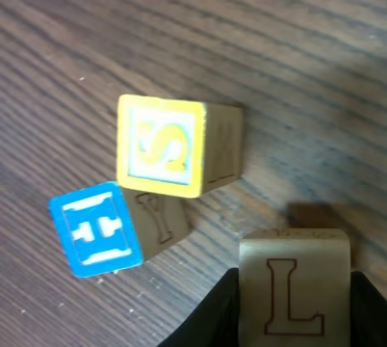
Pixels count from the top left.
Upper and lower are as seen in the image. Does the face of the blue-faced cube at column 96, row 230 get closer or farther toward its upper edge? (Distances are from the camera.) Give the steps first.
Normal (right, down, forward): (-0.49, 0.12, -0.86)
Result: Closer.
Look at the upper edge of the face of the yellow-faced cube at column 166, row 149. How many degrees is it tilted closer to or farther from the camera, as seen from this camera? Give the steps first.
Normal (right, down, forward): (-0.50, 0.12, -0.86)
Result: 4 deg closer to the camera.
